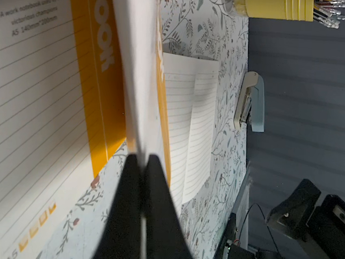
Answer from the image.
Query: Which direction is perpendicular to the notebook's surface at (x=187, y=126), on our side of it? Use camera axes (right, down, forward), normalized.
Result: (0.88, 0.24, -0.41)
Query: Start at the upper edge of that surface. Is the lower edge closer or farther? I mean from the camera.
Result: Farther
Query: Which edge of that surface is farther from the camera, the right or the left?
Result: Right
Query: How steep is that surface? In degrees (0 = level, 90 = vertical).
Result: 2°
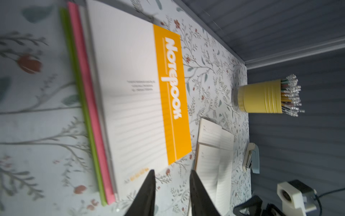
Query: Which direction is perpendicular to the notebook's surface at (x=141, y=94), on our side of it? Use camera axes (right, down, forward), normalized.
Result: (0.69, 0.00, -0.72)
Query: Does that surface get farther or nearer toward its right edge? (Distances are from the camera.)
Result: Farther
